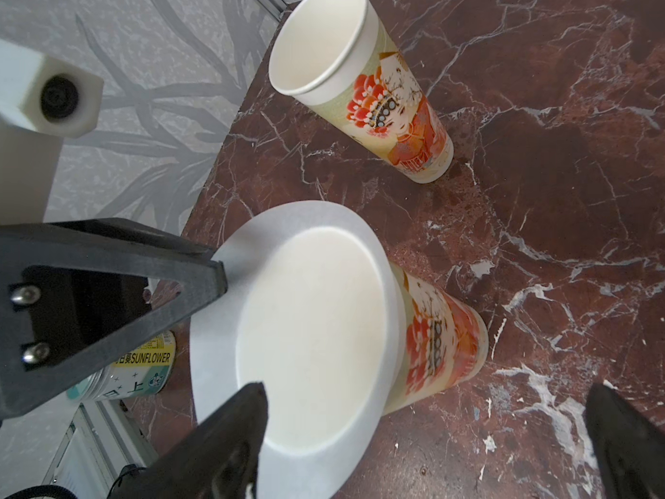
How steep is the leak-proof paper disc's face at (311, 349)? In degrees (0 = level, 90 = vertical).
1 deg
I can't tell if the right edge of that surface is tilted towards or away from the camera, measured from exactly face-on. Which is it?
towards
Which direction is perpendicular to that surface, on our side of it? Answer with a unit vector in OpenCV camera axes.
(-0.68, -0.27, -0.69)
